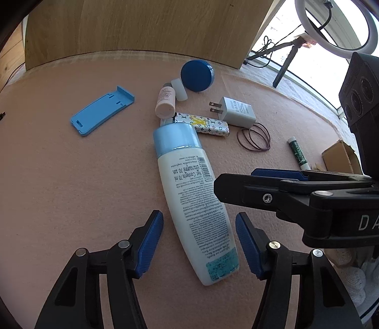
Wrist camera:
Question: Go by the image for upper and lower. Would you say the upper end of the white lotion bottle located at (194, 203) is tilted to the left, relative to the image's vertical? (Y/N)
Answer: Y

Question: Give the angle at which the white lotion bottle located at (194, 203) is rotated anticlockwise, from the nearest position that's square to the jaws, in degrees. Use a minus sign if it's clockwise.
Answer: 21

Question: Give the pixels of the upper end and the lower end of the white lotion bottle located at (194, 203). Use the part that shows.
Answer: (170, 123) and (221, 281)

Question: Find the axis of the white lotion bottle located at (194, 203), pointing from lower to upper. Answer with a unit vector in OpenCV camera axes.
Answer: (-0.29, -0.91, 0.31)

